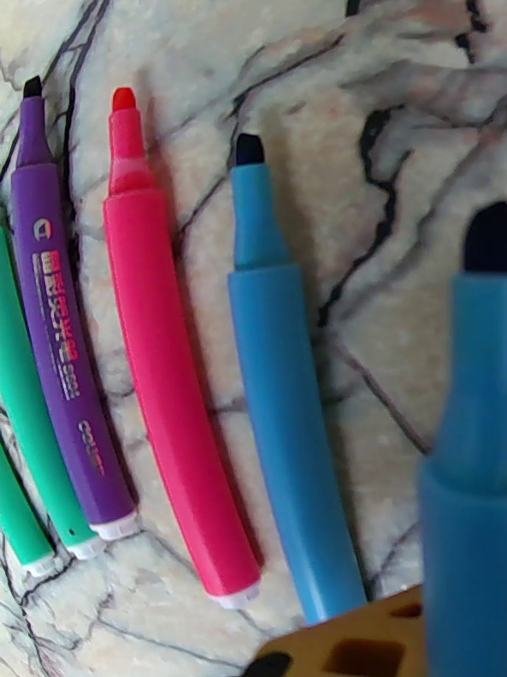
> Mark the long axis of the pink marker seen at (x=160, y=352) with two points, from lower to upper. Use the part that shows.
(x=246, y=605) and (x=126, y=86)
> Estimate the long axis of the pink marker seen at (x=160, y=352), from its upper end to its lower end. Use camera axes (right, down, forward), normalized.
[0.21, 0.97, 0.09]
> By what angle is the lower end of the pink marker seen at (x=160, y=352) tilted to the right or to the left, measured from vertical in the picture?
13 deg right.
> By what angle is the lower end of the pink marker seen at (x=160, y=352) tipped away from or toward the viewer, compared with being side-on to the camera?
6 deg away.
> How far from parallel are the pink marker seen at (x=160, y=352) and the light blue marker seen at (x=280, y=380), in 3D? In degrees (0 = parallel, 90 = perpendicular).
3 deg.
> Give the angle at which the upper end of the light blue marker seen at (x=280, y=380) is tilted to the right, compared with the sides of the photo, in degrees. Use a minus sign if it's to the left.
-11
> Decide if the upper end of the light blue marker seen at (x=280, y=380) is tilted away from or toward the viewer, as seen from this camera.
Toward.
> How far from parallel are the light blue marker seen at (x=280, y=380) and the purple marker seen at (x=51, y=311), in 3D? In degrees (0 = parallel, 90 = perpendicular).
4 deg.
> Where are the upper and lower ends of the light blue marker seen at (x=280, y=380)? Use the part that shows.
(x=249, y=133) and (x=341, y=618)
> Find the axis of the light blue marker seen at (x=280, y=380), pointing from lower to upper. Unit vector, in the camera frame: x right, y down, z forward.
[-0.16, -0.98, -0.11]
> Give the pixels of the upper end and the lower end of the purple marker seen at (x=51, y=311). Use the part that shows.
(x=31, y=78) and (x=122, y=536)
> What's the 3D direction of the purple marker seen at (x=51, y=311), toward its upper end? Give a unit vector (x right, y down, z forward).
[-0.23, -0.97, -0.10]
